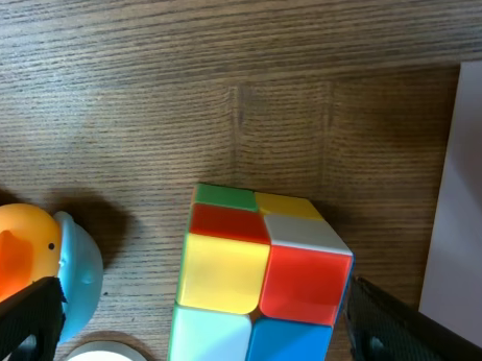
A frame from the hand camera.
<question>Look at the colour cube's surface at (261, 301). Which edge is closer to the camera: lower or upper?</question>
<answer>upper</answer>
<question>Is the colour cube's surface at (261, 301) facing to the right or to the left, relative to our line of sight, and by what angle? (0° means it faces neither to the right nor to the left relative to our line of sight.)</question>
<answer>7 degrees right</answer>
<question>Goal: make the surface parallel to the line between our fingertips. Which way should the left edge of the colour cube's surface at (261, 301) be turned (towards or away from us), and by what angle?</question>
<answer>turn it 2 degrees towards us</answer>
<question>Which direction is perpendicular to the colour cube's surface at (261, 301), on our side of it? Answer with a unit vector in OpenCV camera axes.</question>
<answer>x=0.06, y=0.26, z=-0.96</answer>
